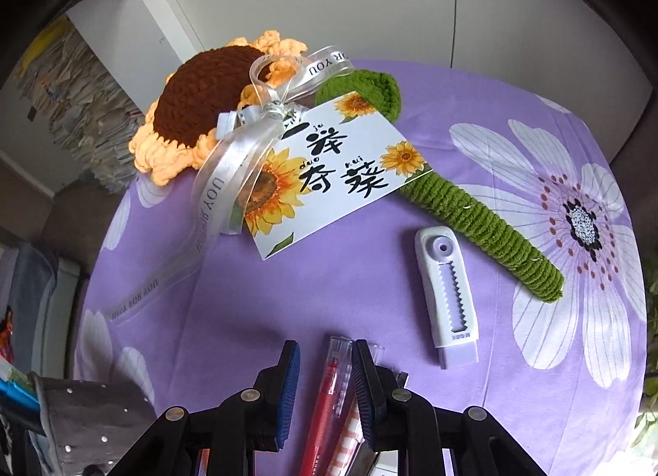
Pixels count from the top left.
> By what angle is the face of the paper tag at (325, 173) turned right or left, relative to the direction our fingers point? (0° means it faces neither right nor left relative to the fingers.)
12° left
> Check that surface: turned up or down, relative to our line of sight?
up
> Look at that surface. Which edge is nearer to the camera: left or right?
the right edge
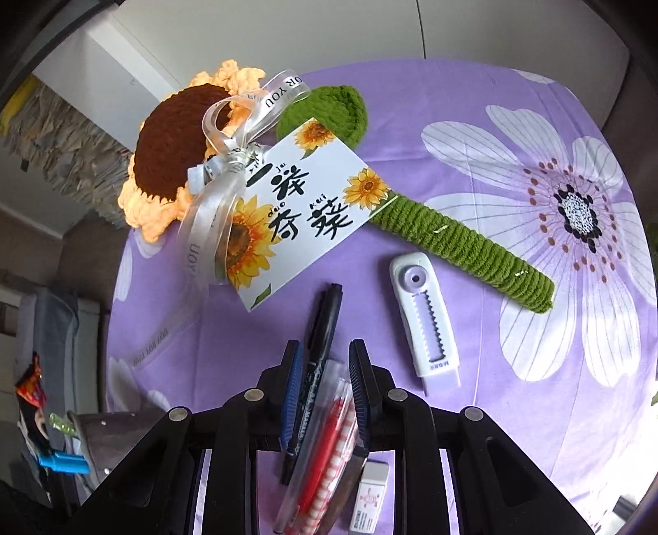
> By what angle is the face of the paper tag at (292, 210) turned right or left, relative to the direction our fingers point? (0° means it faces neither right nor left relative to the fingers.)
18° left
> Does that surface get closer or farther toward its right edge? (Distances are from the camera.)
closer
